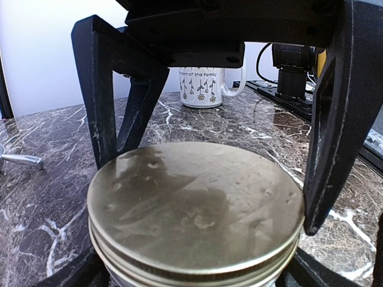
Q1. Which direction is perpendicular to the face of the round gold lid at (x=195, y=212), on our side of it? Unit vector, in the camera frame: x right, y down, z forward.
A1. [0.01, -0.89, -0.46]

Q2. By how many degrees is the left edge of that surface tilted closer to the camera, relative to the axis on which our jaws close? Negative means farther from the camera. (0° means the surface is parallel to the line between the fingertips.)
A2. 2

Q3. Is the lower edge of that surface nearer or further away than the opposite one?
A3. nearer

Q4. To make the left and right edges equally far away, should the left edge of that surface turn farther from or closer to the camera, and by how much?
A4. turn it 2 deg farther from the camera

